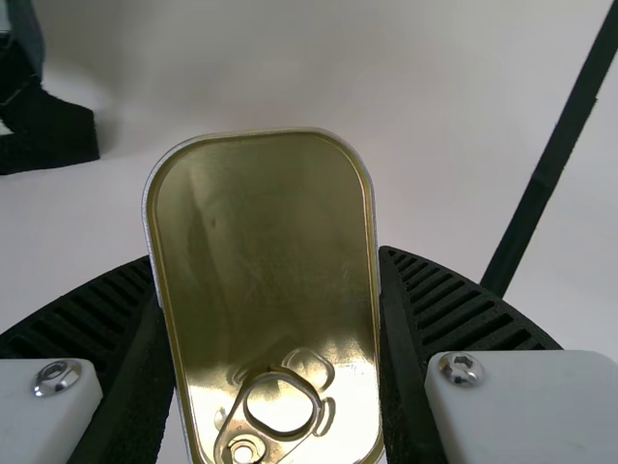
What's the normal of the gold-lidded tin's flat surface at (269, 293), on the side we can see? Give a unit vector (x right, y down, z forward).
x=0.10, y=0.06, z=-0.99
